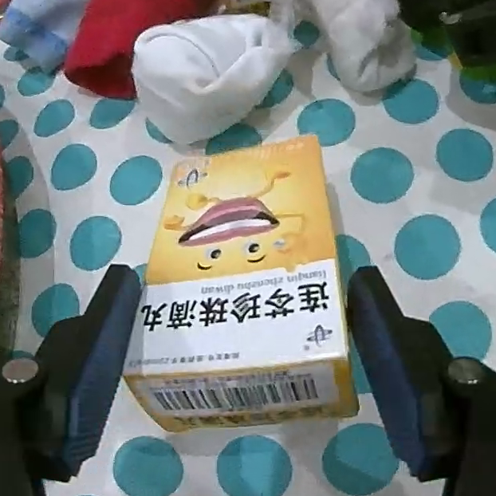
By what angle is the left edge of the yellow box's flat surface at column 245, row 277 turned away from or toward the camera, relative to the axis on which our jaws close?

away by 19 deg

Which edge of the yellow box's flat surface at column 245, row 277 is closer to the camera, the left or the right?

right

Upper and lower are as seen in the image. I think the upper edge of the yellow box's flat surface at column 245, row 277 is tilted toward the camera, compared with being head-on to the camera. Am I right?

no

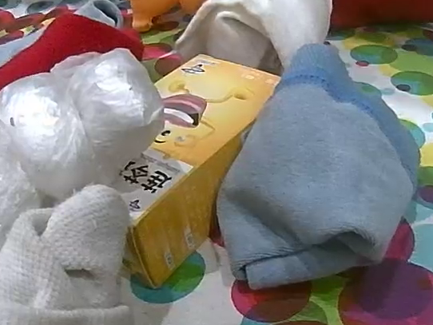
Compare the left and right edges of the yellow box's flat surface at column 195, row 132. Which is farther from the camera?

left

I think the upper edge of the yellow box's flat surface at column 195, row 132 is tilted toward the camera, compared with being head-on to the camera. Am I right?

no

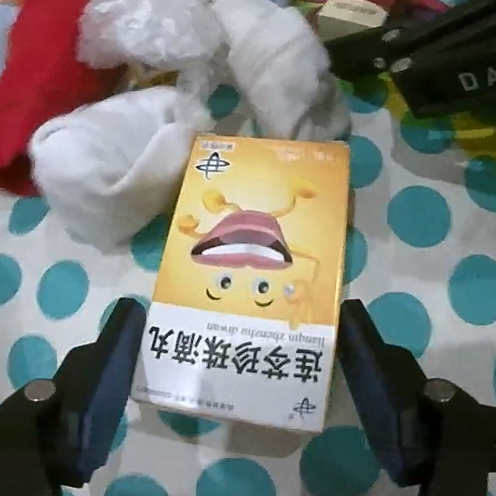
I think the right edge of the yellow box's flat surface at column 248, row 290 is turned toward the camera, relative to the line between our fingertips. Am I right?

yes

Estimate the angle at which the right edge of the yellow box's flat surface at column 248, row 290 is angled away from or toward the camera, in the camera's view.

toward by 6 deg

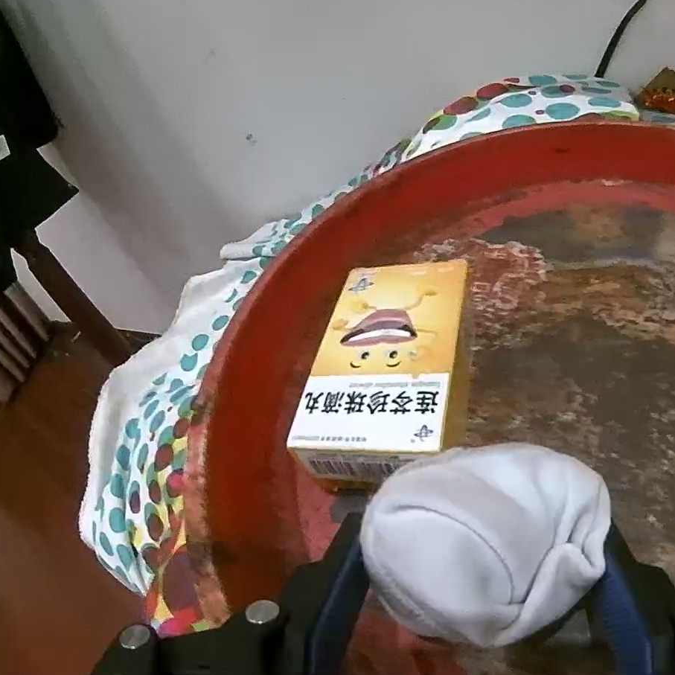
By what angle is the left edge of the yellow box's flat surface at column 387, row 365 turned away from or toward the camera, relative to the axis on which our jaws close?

away by 7 deg

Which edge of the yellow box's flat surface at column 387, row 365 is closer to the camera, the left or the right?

right

